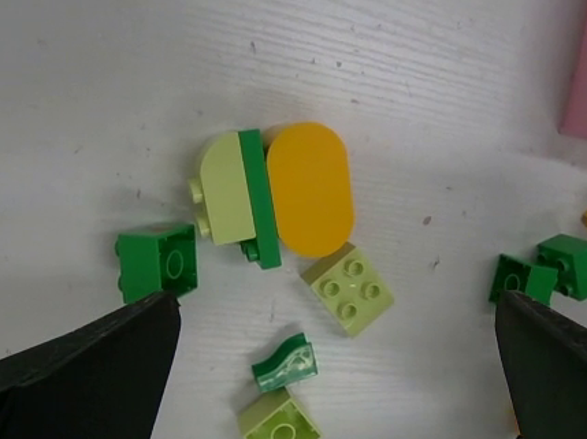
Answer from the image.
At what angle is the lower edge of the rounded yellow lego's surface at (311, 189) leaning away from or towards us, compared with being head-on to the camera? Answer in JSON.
{"direction": "away", "degrees": 7}

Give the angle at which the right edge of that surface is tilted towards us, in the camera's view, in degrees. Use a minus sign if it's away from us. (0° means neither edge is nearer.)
-16

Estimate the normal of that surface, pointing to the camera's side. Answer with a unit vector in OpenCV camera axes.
[0.25, 0.16, -0.96]

